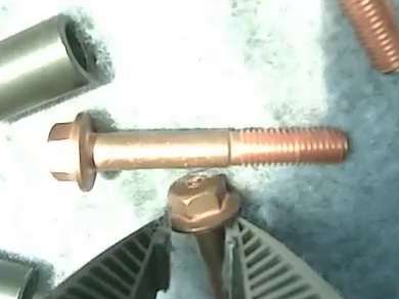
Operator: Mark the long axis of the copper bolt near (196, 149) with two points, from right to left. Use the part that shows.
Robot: (347, 144) and (47, 154)
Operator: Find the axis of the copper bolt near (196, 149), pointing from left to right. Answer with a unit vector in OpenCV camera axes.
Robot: x=1.00, y=-0.03, z=0.03
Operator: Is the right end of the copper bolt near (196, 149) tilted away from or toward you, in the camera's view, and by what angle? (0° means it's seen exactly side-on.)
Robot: 2° away from me
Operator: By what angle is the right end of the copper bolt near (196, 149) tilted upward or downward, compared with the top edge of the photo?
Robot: 2° upward
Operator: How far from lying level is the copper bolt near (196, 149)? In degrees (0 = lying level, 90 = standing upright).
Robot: 5°
